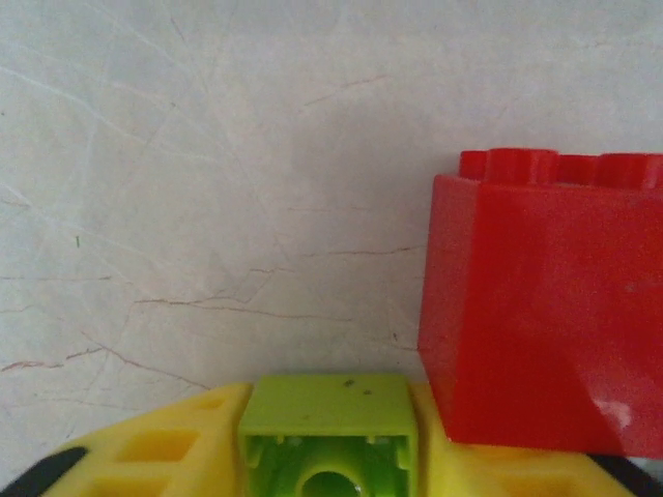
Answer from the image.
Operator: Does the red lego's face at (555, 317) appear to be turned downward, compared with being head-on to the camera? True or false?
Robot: True
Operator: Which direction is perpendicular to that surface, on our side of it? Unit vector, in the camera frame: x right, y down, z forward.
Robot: (-0.08, 0.20, -0.98)
